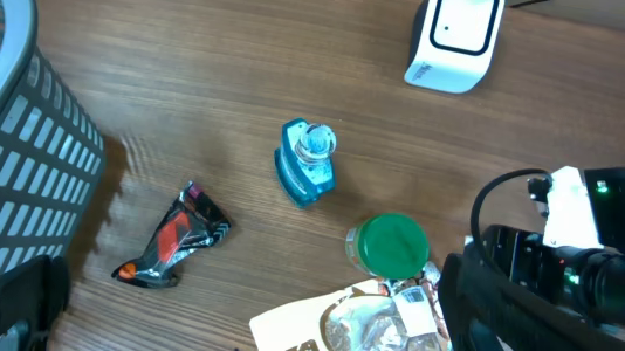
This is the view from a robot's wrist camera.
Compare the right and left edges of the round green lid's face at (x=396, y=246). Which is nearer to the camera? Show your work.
Normal (right, down, forward): x=0.13, y=-0.19, z=-0.97
Result: the left edge
